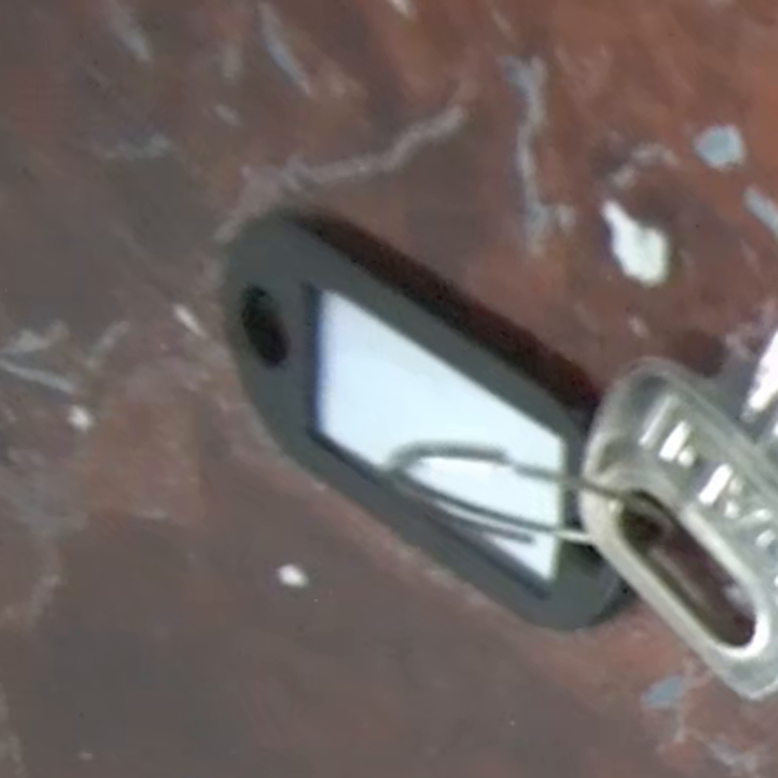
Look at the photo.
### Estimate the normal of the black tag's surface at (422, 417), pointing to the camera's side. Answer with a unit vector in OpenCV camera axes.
(-0.86, 0.12, -0.49)

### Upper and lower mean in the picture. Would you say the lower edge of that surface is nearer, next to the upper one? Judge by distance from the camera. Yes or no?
no

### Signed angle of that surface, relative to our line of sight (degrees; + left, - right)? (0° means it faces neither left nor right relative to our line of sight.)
60

